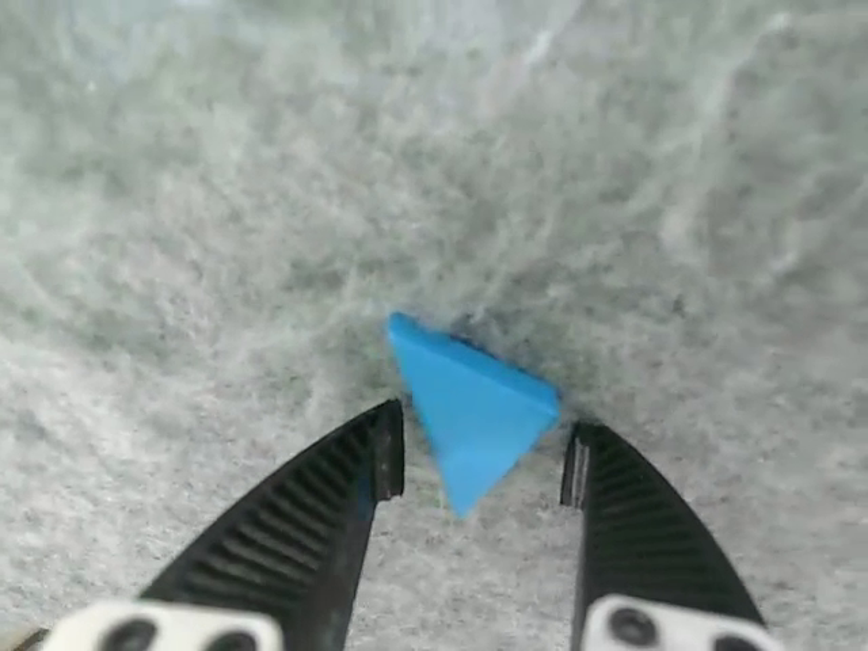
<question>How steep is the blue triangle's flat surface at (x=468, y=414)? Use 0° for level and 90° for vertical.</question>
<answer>8 degrees</answer>
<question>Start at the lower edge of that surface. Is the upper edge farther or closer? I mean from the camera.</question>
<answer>closer</answer>
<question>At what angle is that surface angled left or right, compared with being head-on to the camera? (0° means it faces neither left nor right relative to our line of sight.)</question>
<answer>6 degrees left</answer>
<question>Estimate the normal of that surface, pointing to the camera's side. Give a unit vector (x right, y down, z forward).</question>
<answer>(-0.14, 0.41, -0.90)</answer>
